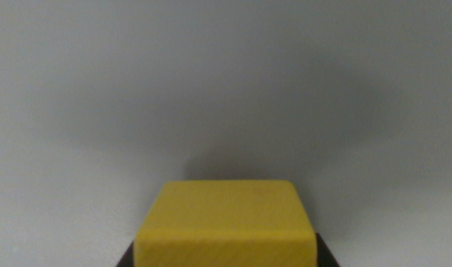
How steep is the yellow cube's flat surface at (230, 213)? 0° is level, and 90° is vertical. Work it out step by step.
Normal (right, down, forward): [0.02, -0.98, -0.21]
Up: [-0.03, 0.20, -0.98]
Result: 89 degrees
